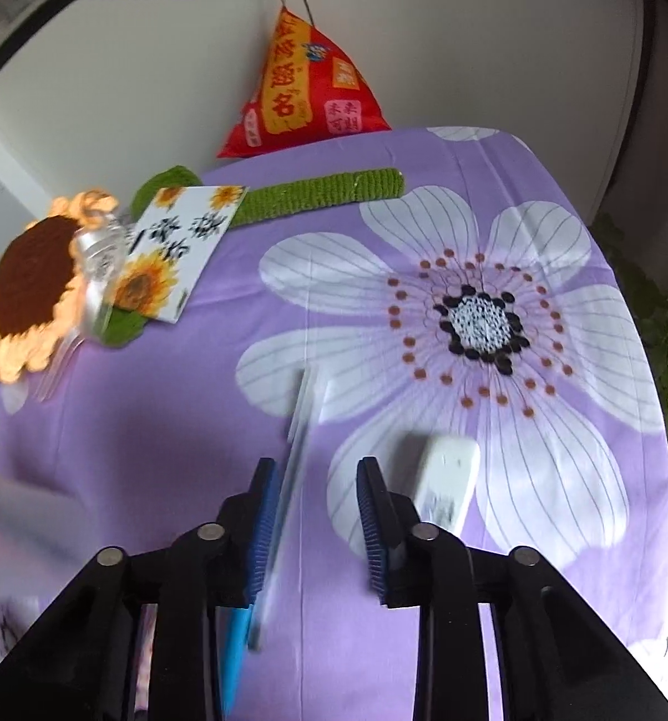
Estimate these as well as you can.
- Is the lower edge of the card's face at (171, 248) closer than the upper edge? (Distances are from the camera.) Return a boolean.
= true
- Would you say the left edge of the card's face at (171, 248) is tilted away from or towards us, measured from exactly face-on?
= away from us
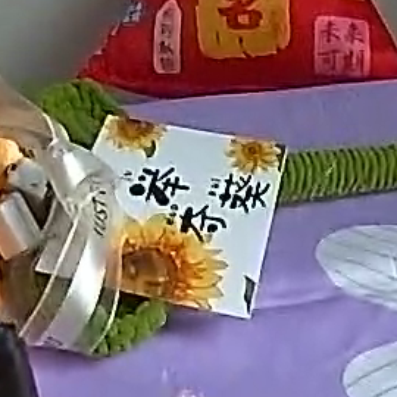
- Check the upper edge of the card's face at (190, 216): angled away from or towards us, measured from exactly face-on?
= away from us
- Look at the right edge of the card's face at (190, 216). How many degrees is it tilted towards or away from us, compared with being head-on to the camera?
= away from us by 5 degrees
